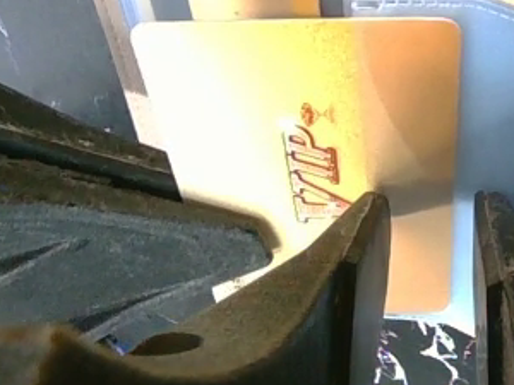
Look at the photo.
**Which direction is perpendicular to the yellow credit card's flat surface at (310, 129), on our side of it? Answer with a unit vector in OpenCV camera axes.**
[-0.11, 0.66, -0.74]

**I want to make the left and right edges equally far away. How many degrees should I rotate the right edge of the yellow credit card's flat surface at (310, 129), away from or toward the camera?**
turn it away from the camera by 4°

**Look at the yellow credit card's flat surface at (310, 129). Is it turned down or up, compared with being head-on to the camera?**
down

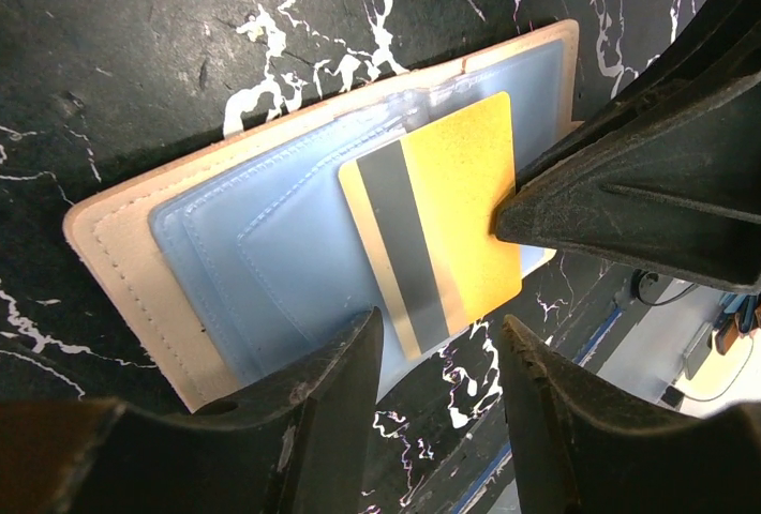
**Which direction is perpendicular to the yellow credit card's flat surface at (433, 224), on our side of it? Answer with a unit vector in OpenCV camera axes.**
[0.44, 0.48, -0.76]

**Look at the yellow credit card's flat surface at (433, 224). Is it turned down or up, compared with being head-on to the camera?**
down

